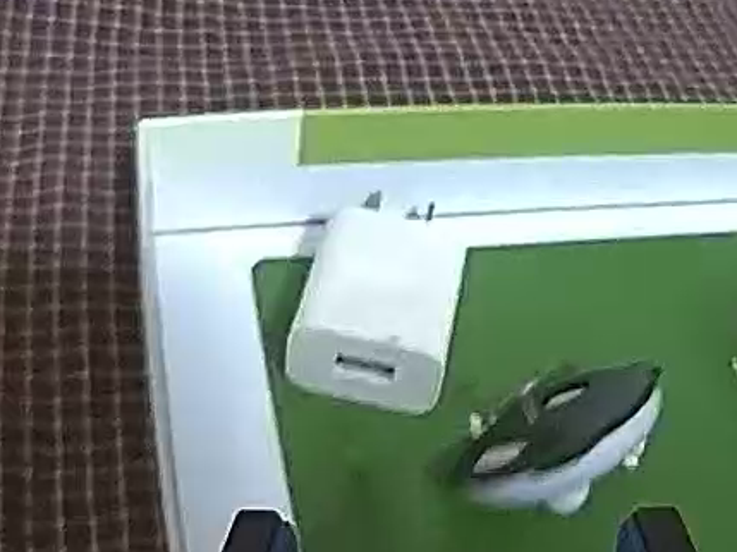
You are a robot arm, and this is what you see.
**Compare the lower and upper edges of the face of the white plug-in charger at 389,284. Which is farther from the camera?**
upper

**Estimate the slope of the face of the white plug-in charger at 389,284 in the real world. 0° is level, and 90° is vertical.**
2 deg

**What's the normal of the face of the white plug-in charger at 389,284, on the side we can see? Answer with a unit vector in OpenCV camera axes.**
(0.15, -0.68, -0.72)

